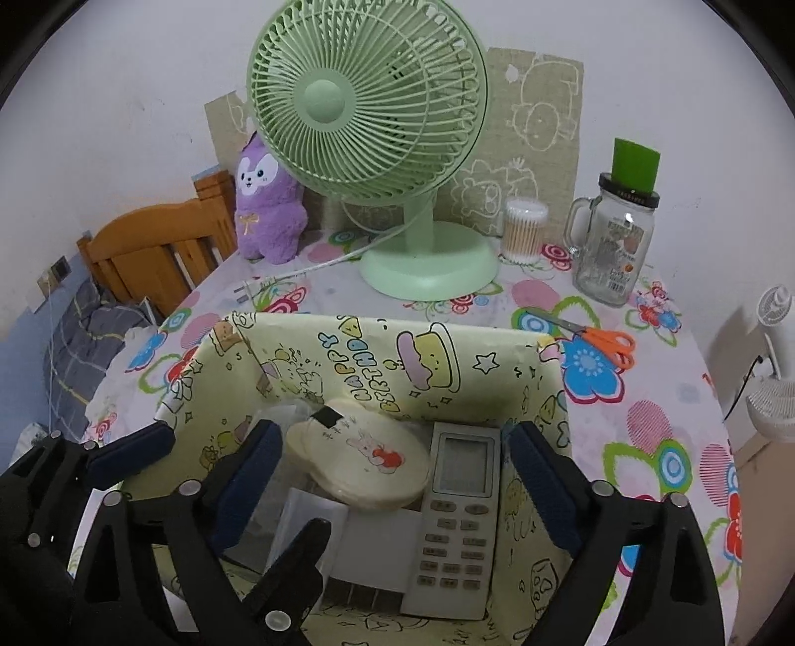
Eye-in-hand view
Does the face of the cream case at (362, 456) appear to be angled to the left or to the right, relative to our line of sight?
to the right

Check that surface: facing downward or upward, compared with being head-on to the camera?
upward

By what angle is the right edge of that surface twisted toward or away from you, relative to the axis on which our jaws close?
away from me by 21°

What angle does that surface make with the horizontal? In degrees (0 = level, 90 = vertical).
37°

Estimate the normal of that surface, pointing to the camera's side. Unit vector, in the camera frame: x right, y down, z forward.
[0.36, -0.90, -0.25]

